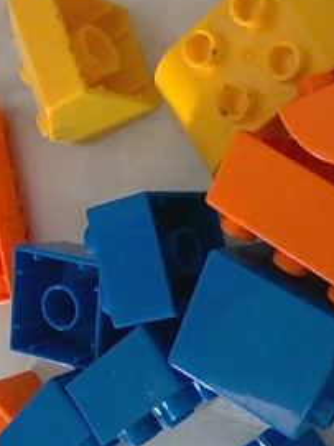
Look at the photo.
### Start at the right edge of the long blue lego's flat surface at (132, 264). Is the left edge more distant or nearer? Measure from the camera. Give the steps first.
Normal (right, down, forward): x=-0.54, y=0.04, z=-0.84
Result: more distant

